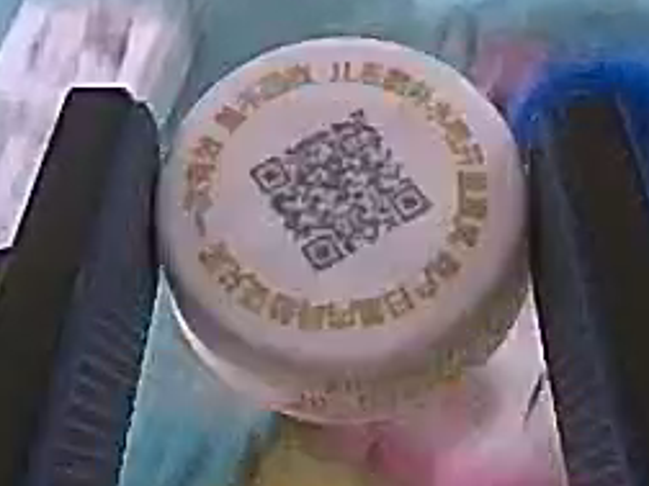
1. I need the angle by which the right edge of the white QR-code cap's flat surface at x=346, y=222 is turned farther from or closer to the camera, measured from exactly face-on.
Closer by 6 degrees.
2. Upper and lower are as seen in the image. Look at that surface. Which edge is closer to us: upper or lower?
Lower.
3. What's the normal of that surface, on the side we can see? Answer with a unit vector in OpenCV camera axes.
x=-0.12, y=-0.31, z=-0.94
